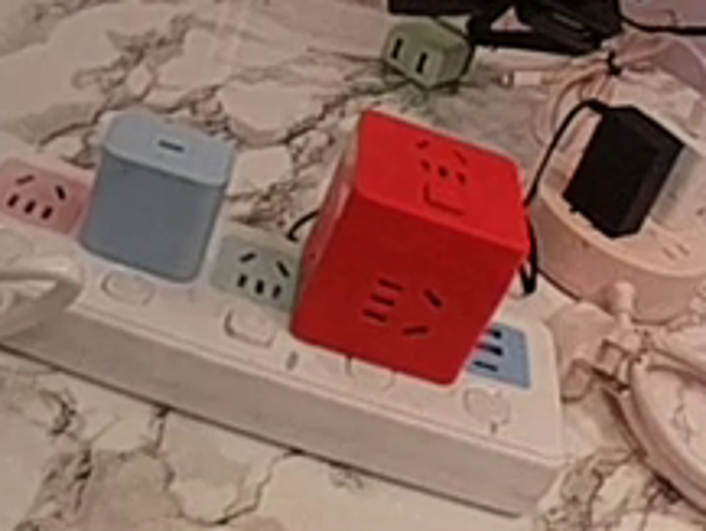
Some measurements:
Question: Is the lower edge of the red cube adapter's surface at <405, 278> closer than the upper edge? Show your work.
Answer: Normal (right, down, forward): x=-0.08, y=0.54, z=-0.84
Result: No.

